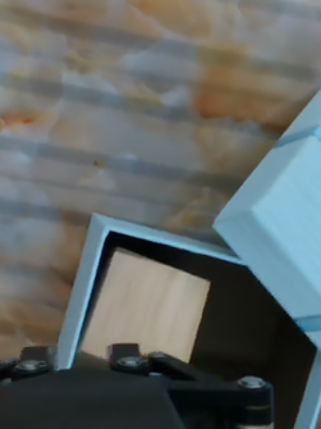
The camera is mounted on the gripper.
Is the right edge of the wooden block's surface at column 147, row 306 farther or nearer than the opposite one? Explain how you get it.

Normal (right, down, forward): [0.30, -0.15, -0.94]
Result: Farther.

